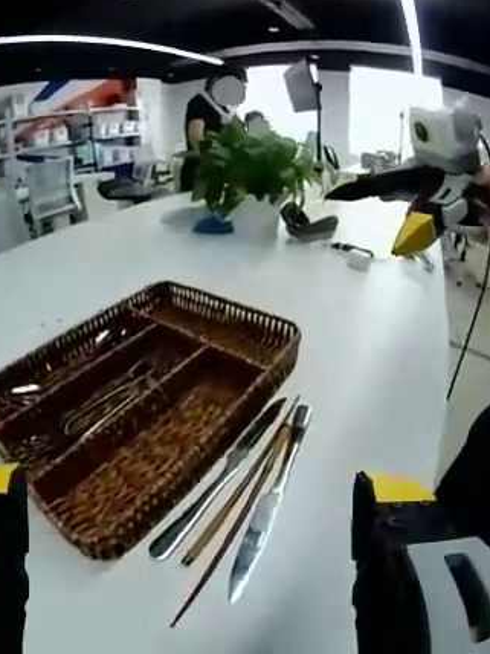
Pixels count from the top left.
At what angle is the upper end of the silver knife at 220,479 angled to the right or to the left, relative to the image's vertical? to the right by 38°
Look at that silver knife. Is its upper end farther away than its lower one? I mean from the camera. yes
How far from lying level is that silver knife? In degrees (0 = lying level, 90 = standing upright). 1°
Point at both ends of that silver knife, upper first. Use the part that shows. 280,395 and 154,558
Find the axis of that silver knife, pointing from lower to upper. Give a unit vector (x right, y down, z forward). x=0.46, y=-0.47, z=0.75
